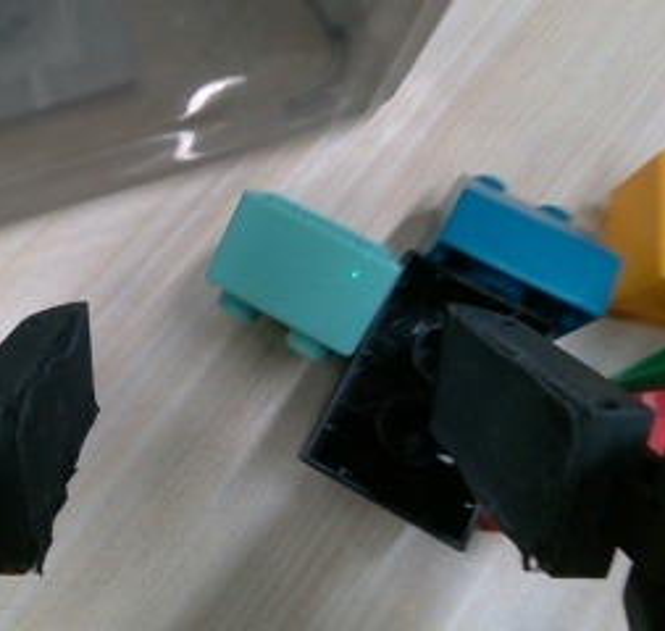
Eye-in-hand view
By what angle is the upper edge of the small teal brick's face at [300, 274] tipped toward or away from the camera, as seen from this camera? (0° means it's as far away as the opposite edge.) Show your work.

Normal (right, down, forward): x=-0.03, y=0.14, z=-0.99
Result: toward by 4 degrees

